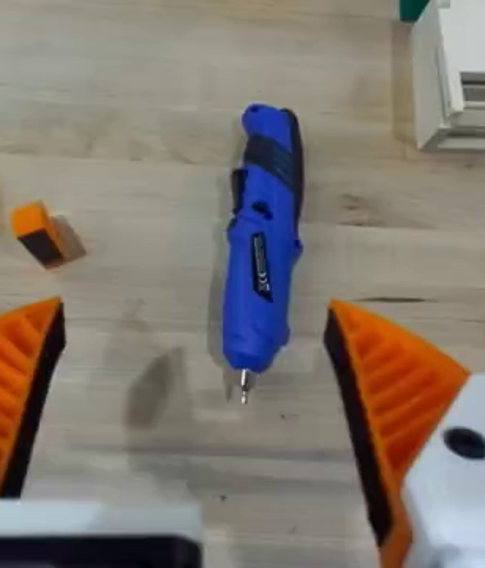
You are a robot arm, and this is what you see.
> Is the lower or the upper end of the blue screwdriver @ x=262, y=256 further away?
the upper end
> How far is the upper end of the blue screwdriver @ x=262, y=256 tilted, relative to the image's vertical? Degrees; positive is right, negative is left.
7
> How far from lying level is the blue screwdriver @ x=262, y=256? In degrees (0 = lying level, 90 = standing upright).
2 degrees
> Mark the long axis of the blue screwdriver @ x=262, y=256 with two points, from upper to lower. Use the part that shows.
x=281, y=105 and x=244, y=403
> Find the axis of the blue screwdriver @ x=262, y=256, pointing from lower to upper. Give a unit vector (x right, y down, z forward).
x=0.13, y=-0.96, z=0.25
